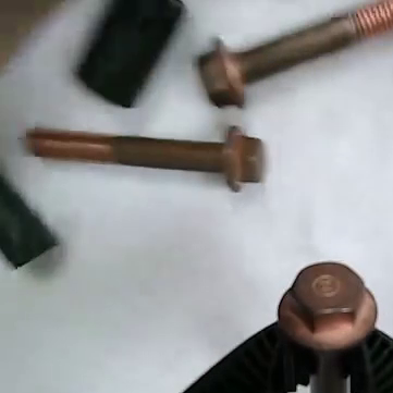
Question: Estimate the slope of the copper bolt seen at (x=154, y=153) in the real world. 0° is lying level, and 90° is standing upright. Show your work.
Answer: Ends: right (x=263, y=161); left (x=26, y=143)
Axis, left to right (right, down, forward): [0.94, 0.06, -0.33]
Up: [-0.28, 0.30, -0.91]
Result: 3°

